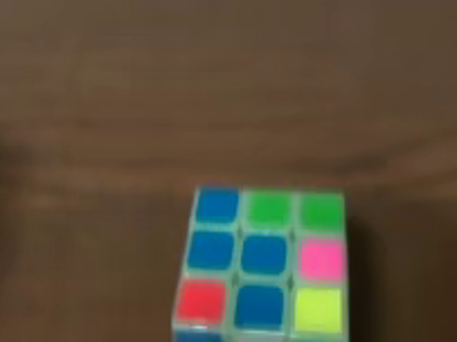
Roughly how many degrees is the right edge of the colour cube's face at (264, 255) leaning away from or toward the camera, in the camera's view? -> toward the camera by 3 degrees
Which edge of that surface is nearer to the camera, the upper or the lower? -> the lower edge
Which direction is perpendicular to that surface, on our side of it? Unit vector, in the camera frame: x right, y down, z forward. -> (-0.08, -0.65, -0.76)
